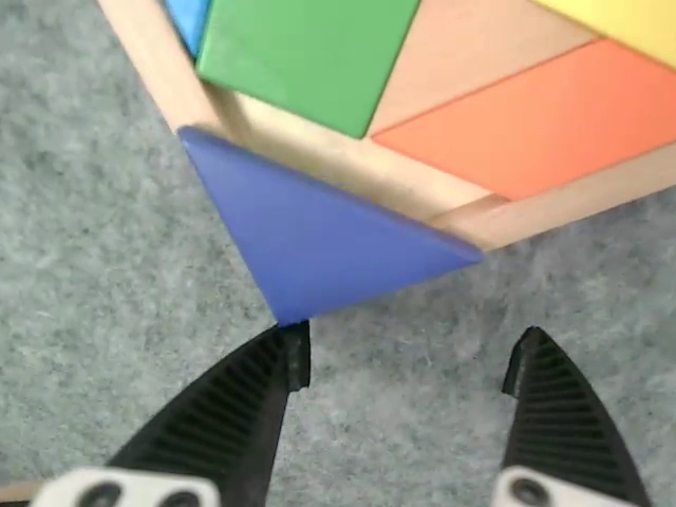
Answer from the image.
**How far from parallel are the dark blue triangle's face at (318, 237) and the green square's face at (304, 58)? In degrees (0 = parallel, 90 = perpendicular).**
7°

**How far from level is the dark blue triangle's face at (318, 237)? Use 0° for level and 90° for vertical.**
8°

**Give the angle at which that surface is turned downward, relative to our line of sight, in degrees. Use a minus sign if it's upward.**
31

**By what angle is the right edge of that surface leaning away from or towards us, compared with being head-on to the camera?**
towards by 4°

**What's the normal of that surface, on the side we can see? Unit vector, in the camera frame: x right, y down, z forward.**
x=-0.02, y=0.54, z=-0.84

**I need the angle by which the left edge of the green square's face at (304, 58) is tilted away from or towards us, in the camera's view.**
away by 4°

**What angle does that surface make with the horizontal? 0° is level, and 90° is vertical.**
1°

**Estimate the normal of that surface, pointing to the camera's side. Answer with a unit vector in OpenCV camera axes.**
x=0.00, y=0.44, z=-0.90

